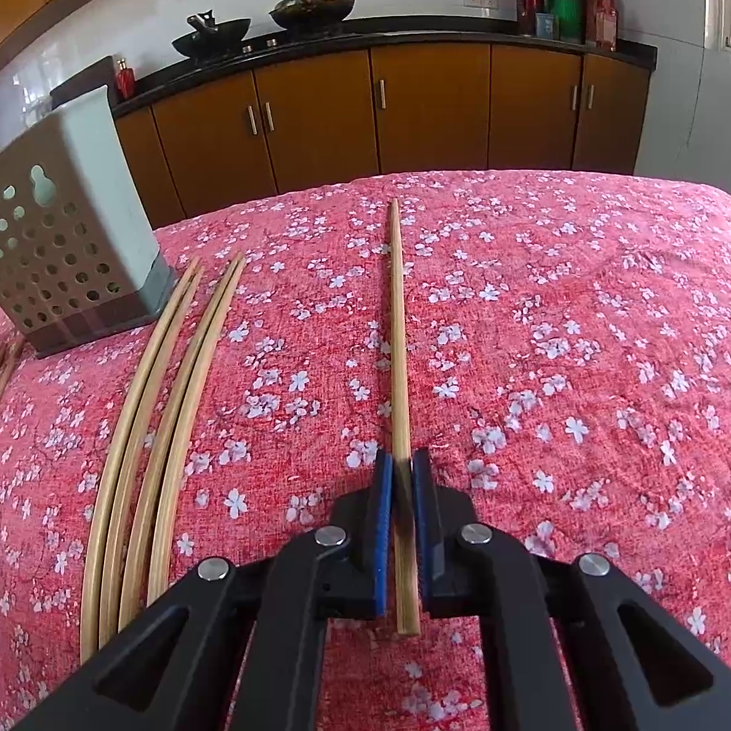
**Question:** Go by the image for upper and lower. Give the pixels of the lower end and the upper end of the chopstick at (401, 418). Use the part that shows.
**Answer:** (408, 636) and (394, 198)

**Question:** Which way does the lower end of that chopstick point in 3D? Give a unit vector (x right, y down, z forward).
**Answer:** [-0.04, 0.75, -0.66]

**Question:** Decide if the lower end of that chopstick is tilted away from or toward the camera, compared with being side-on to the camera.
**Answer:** Toward the camera.

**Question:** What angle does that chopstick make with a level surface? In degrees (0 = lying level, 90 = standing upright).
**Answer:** 0°.

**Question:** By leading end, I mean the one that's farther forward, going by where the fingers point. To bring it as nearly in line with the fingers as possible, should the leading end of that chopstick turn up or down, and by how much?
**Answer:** Turn it down by 34°.

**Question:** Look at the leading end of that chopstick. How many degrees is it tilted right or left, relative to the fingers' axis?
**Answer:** Left by 2°.

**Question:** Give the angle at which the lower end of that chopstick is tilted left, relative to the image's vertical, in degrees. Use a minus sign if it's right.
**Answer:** -2

